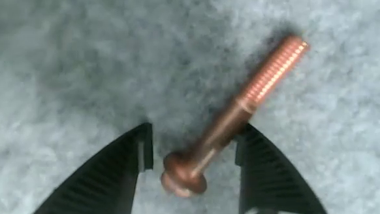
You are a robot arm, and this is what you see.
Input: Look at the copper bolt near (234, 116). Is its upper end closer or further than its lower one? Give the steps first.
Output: Ends: upper (301, 37); lower (169, 192)
Axis, lower to upper (right, down, forward): x=0.57, y=-0.74, z=-0.36
Result: closer
